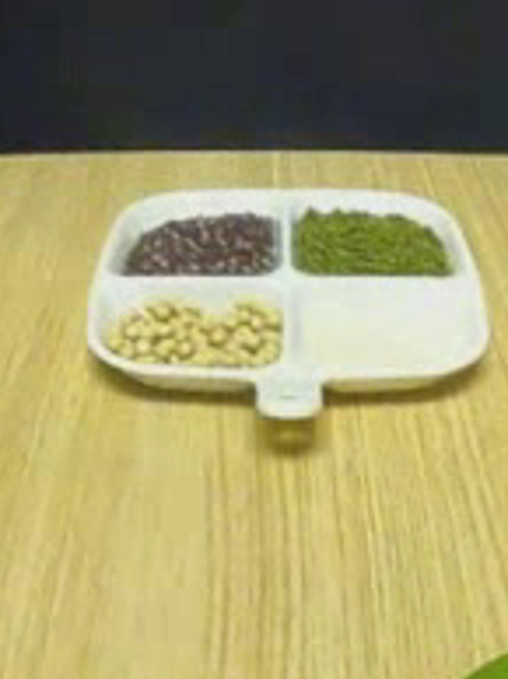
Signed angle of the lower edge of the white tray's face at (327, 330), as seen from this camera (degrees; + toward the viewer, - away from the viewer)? 57
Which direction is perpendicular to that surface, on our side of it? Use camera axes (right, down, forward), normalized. x=-0.03, y=-0.84, z=-0.55
